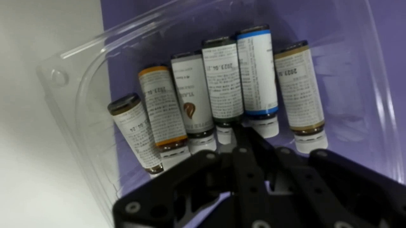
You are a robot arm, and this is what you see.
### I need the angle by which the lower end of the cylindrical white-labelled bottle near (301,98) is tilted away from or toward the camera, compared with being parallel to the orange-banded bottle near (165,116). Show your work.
Ends: lower (312,152); upper (291,44)
Axis, upper to lower (right, down, forward): x=0.28, y=0.94, z=0.21
Other ends: lower (178,166); upper (152,66)
Other axis, upper to lower: x=0.21, y=0.95, z=0.22
Result: Away by 2 degrees.

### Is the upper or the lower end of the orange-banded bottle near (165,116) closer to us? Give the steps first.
Ends: lower (178,166); upper (152,66)
Axis, upper to lower (right, down, forward): x=0.21, y=0.95, z=0.22
Result: Upper.

